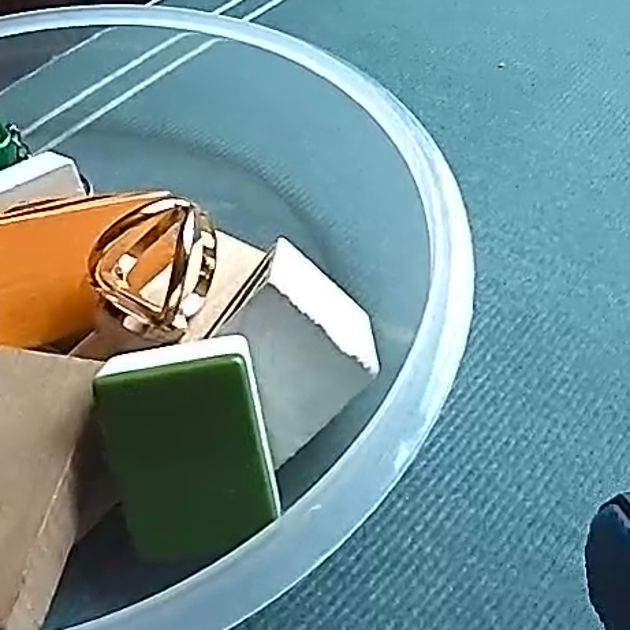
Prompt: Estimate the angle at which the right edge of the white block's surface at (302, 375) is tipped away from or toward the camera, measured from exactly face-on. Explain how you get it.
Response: Normal (right, down, forward): (0.07, 0.27, -0.96)
Result: 3 degrees away

